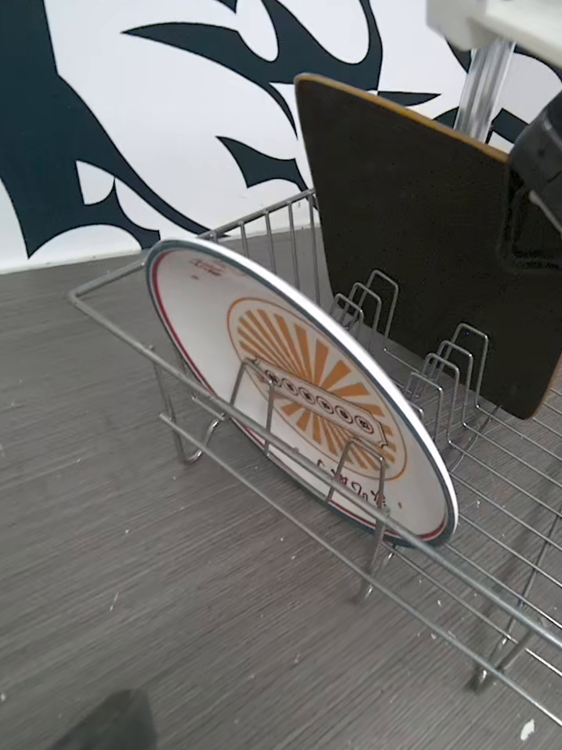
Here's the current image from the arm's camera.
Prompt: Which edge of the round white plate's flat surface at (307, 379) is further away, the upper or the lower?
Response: lower

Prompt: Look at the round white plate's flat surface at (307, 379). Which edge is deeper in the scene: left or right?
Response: left

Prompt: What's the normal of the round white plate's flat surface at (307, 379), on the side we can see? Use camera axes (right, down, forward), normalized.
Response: x=-0.65, y=0.66, z=-0.36

